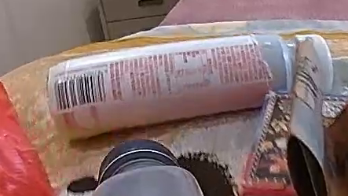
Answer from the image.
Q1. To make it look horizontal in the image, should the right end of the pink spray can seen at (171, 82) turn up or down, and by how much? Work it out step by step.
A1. Ends: right (294, 65); left (49, 107)
Result: Turn it down by 10 deg

